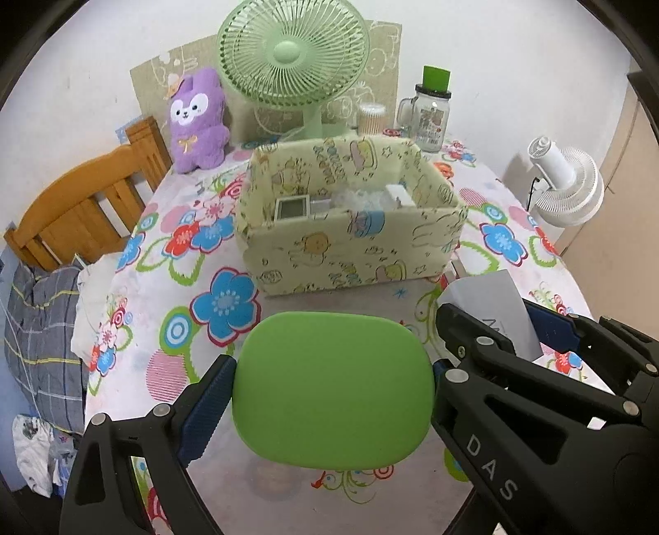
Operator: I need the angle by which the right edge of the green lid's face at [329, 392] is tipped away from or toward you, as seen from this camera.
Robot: 0°
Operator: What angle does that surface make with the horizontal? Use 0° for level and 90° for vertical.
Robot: 7°
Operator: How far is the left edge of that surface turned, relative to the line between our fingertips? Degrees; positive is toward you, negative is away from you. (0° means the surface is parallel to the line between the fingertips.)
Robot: 0
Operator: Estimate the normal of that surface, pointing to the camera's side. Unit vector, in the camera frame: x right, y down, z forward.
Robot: x=0.00, y=-0.51, z=-0.86
